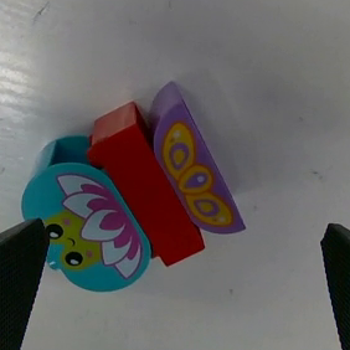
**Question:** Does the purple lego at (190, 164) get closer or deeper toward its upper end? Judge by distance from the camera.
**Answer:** closer

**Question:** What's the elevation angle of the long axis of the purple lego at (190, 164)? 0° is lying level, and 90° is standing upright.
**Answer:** 2°

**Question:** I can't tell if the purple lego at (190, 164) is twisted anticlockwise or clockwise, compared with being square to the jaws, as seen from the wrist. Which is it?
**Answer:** anticlockwise

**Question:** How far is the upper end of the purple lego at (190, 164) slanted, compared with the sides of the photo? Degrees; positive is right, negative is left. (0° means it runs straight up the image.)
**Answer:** -25

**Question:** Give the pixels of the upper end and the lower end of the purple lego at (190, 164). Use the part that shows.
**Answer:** (156, 89) and (225, 238)

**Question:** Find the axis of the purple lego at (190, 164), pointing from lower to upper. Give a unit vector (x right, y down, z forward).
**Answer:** (-0.40, -0.83, -0.39)

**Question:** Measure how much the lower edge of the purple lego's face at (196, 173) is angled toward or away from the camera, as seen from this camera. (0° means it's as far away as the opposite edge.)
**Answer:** 23° away

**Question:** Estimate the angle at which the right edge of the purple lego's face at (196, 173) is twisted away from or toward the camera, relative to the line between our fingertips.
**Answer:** 10° away

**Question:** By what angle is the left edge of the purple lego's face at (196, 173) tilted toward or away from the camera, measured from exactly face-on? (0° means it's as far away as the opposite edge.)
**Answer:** 10° toward

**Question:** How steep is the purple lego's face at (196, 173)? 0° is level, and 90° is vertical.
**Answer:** 1°

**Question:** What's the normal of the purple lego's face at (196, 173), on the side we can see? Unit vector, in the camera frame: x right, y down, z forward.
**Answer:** (0.12, 0.40, -0.91)

